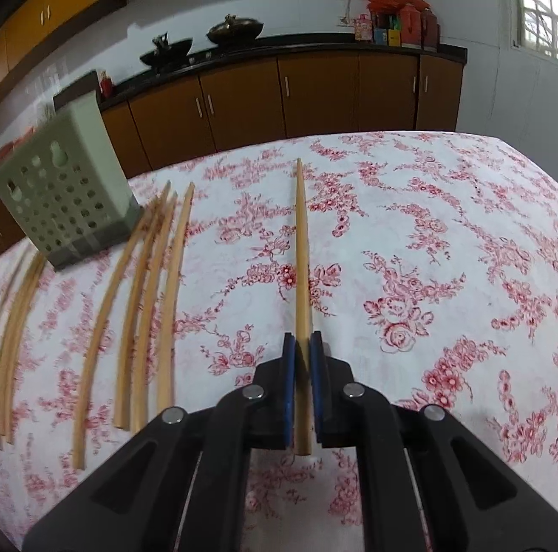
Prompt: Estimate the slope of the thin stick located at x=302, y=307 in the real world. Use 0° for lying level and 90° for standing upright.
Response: 1°

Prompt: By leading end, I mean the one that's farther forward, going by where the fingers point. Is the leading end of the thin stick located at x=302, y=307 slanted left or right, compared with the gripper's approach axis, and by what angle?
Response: left by 1°

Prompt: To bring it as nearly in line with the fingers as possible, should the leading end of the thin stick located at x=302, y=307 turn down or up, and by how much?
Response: turn it down by 35°

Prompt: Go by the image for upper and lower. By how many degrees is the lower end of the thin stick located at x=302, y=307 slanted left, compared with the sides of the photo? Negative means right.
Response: -1

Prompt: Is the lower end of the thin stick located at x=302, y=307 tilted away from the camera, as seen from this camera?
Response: no

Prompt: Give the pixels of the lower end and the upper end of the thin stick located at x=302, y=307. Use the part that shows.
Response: x=303, y=455 and x=301, y=158

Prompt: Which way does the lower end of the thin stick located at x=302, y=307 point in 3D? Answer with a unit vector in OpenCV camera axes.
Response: [-0.05, 0.76, -0.65]

